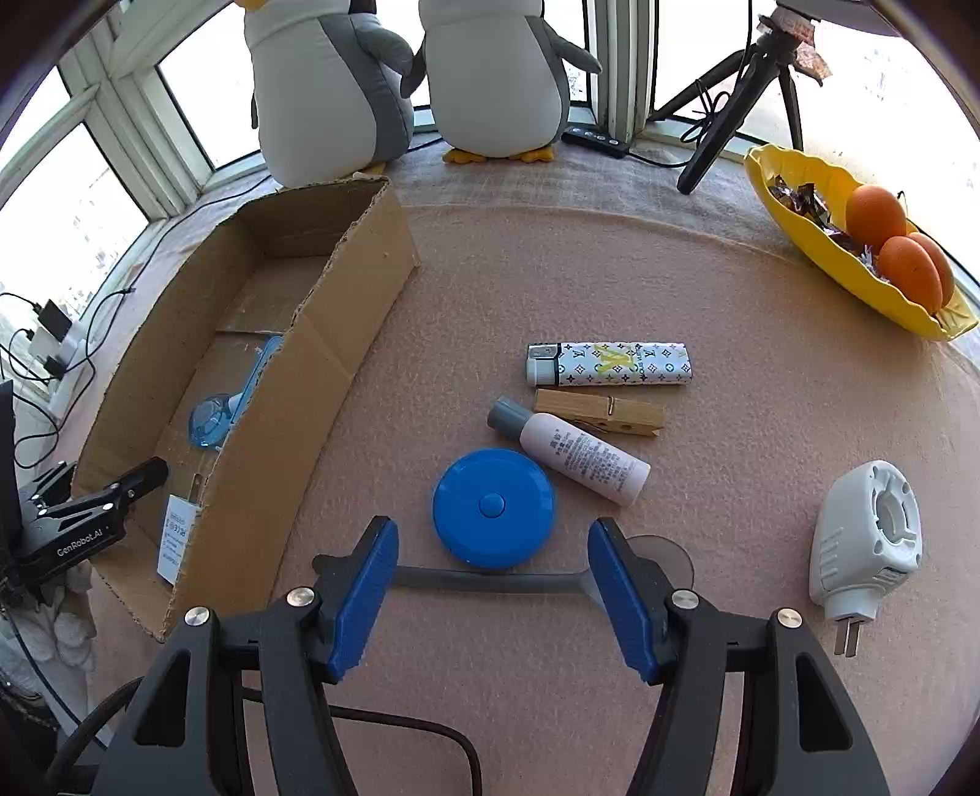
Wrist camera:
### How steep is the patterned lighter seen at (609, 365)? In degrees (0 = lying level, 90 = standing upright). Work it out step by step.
Ends: right (692, 366); left (526, 367)
Axis, left to right (right, down, forward): [0.99, -0.03, -0.15]
Up: [-0.13, -0.48, -0.87]
Result: 1 deg

